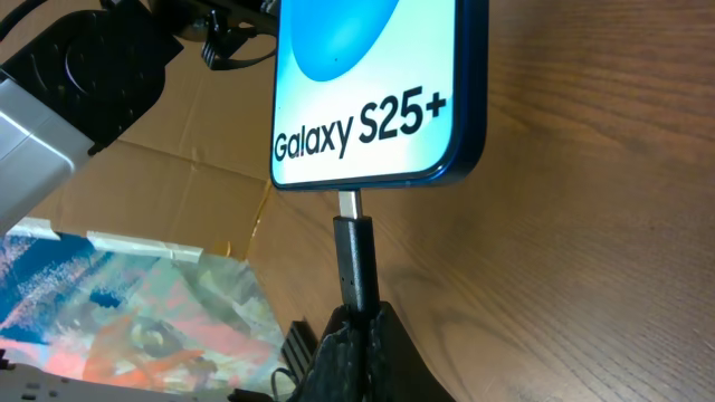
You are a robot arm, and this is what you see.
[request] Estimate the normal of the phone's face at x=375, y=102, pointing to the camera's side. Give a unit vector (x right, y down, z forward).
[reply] (-0.73, -0.06, -0.68)
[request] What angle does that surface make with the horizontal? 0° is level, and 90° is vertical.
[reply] 13°
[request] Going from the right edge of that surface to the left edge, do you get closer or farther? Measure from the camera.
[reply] Farther
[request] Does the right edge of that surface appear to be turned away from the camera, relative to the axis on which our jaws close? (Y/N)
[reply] N
